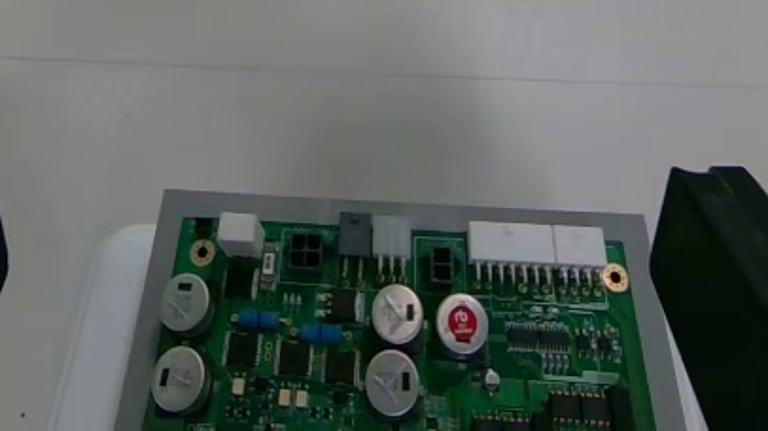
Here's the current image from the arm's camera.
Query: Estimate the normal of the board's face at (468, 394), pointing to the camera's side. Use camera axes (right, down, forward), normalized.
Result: (-0.02, -0.19, -0.98)
